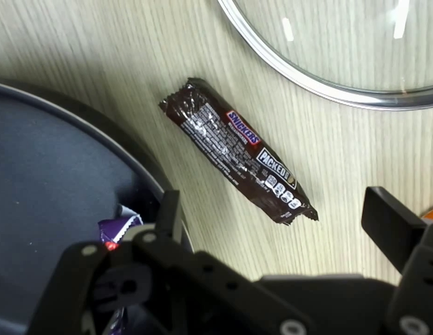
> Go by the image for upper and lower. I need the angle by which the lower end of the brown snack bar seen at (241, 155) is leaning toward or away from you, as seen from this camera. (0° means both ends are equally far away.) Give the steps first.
Ends: lower (308, 228); upper (177, 85)
Axis, upper to lower (right, down, forward): (0.66, 0.69, 0.31)
Result: away by 21°
